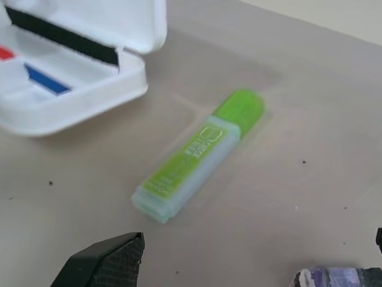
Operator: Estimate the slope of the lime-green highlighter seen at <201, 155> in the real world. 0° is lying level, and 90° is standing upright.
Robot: 0 deg
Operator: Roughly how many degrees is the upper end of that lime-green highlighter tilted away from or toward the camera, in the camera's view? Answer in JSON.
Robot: {"direction": "away", "degrees": 39}
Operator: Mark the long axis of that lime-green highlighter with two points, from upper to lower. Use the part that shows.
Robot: <257, 94> and <146, 215>
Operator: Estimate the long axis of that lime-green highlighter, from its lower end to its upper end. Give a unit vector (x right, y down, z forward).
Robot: x=0.57, y=-0.57, z=0.60
